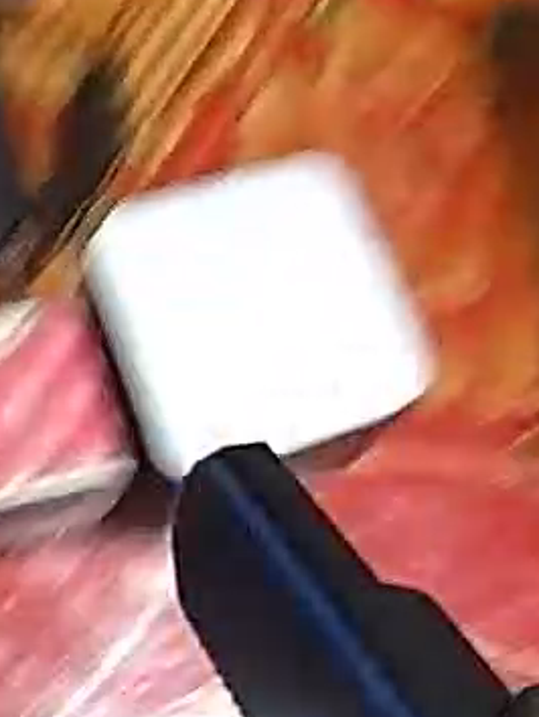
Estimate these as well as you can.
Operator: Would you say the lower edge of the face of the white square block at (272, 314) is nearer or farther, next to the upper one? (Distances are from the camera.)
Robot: nearer
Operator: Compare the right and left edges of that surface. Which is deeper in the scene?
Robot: right
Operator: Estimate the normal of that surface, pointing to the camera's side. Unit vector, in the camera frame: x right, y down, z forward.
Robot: [0.28, -0.40, -0.87]
